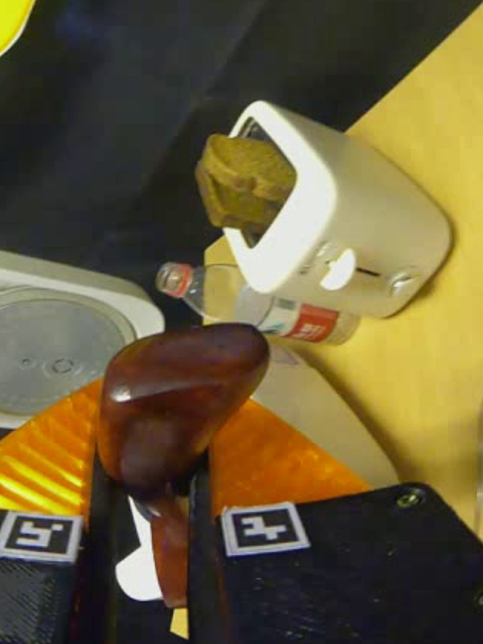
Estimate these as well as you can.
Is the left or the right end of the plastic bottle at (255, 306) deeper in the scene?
Right

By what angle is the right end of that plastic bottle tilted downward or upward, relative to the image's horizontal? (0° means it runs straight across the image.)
19 degrees down

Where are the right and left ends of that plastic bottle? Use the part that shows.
(351, 338) and (159, 272)

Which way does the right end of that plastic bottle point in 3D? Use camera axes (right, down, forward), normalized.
[0.83, 0.32, 0.47]

